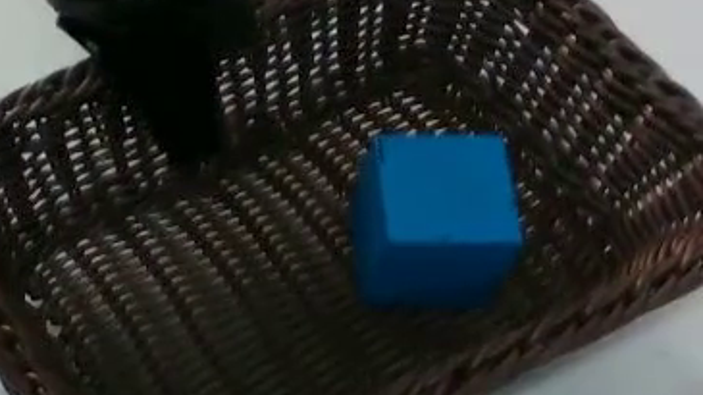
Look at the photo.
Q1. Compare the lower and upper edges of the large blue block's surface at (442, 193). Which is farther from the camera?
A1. upper

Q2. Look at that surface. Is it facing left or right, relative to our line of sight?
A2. right

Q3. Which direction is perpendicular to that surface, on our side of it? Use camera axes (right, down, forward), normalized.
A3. [0.19, -0.60, -0.78]

